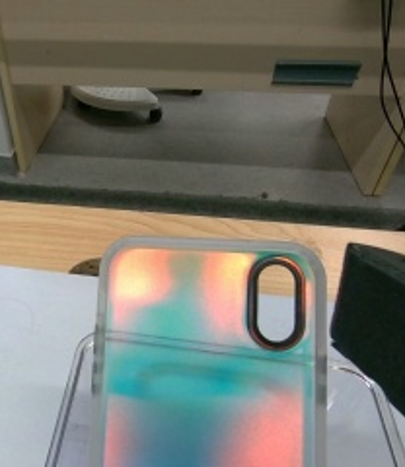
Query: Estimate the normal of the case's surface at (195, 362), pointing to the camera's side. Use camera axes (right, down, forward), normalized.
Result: (0.12, -0.12, -0.99)
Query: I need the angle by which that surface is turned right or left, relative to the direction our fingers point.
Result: 8 degrees left
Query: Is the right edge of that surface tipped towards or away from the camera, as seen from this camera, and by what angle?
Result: 6 degrees away from the camera
